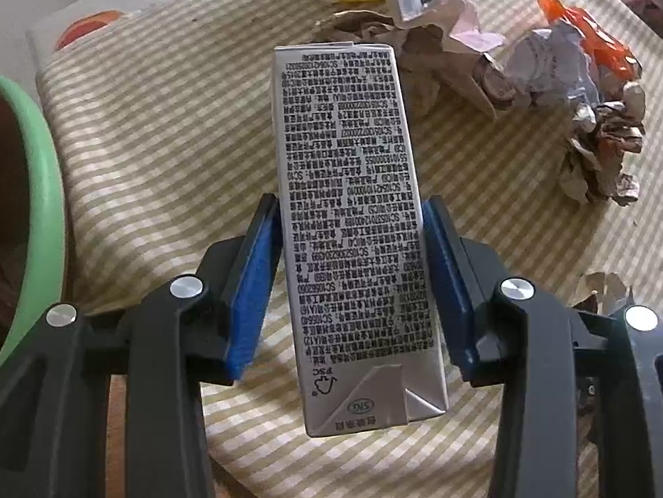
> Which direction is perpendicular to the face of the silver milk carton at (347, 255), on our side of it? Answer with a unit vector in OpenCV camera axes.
(0.06, -0.10, -0.99)
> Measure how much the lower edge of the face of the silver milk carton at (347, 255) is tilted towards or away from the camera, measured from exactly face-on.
towards by 5 degrees
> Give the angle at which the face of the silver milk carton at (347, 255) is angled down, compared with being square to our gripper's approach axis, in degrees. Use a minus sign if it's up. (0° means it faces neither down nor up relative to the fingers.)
-41
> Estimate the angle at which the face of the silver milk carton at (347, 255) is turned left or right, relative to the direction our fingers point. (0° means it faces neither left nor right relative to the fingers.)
right by 7 degrees
